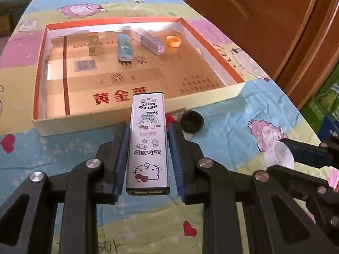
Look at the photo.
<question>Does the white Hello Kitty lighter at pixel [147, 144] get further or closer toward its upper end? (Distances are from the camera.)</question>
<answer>further</answer>
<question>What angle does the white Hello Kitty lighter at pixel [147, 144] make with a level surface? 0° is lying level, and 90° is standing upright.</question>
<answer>2°</answer>
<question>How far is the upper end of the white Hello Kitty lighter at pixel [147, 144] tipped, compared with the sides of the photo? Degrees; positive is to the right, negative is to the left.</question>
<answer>0</answer>
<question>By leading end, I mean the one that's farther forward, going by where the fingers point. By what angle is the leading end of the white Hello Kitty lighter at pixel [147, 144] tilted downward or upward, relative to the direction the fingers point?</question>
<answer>upward by 29°</answer>
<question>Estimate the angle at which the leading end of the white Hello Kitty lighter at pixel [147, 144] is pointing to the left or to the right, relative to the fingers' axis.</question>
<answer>0°</answer>
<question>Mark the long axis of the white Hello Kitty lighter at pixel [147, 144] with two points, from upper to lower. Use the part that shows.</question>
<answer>[147, 92] and [147, 195]</answer>
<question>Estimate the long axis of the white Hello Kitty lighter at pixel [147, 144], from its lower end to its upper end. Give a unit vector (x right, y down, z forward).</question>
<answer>x=-0.07, y=-0.86, z=0.51</answer>
